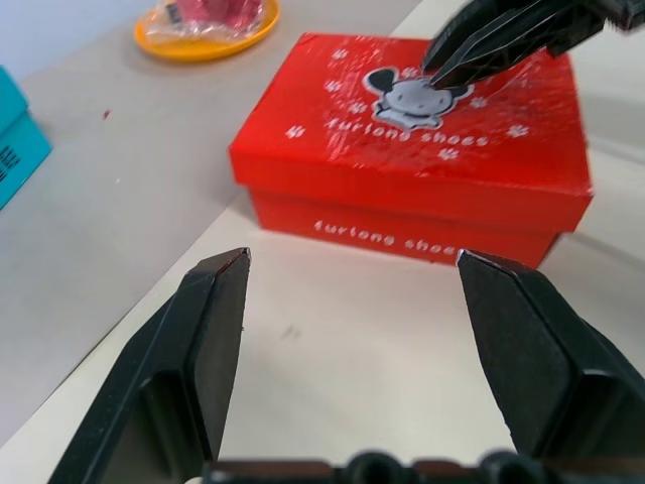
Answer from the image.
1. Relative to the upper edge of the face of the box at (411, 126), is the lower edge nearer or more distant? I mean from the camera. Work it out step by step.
Normal (right, down, forward): x=-0.11, y=-0.61, z=-0.78
Result: Nearer
